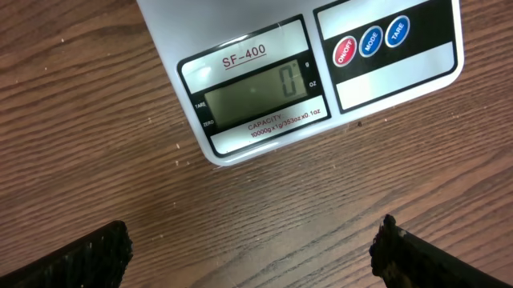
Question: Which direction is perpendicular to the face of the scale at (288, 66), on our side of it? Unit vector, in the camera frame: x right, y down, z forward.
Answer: (0.06, 0.29, -0.95)

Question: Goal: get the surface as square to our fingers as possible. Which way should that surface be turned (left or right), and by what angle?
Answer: turn it 4 degrees left

